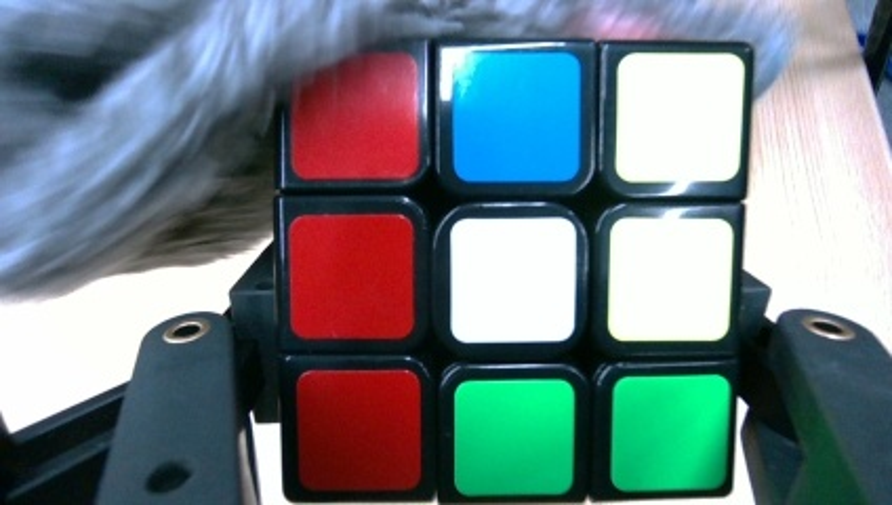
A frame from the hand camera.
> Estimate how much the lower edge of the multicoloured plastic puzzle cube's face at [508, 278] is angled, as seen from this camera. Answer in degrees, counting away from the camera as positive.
7
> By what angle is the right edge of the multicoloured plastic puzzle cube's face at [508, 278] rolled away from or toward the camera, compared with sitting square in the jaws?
Toward by 1 degree
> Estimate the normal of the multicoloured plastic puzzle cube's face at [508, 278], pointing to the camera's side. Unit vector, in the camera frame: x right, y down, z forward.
(-0.01, 0.06, -1.00)
